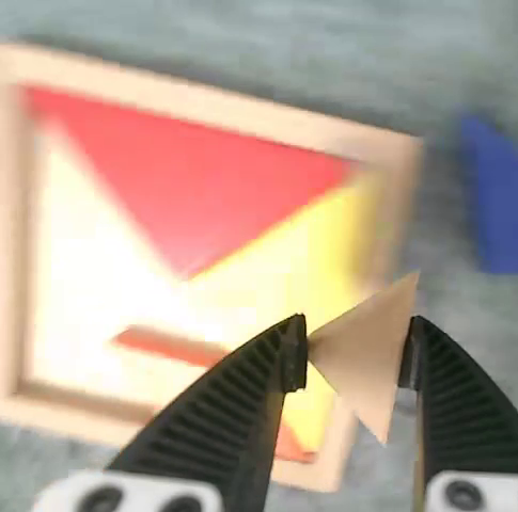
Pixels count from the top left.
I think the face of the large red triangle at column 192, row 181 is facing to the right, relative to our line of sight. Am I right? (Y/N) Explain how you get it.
Normal (right, down, forward): (-0.23, 0.23, -0.95)
Result: N
